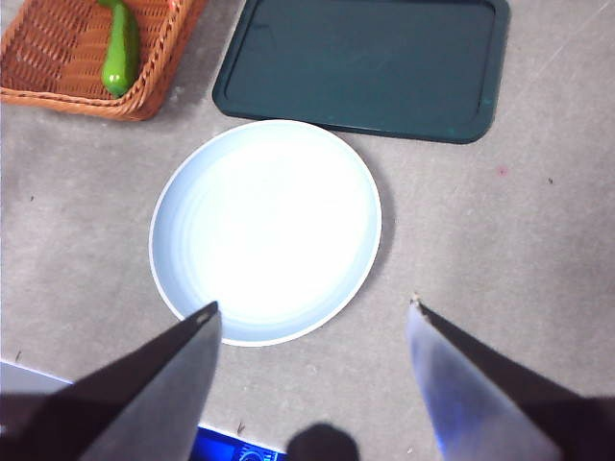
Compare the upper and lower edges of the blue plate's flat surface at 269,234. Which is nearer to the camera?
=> lower
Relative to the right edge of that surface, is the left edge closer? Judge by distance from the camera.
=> no
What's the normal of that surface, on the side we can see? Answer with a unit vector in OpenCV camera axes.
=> (-0.21, -0.33, -0.92)
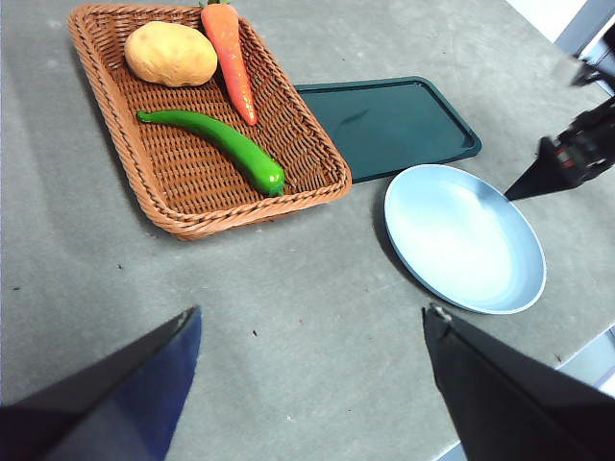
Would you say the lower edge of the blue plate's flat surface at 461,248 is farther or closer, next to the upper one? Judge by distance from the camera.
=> closer
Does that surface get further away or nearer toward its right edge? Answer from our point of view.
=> further away
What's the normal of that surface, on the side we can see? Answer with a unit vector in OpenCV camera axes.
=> (0.29, -0.58, -0.76)
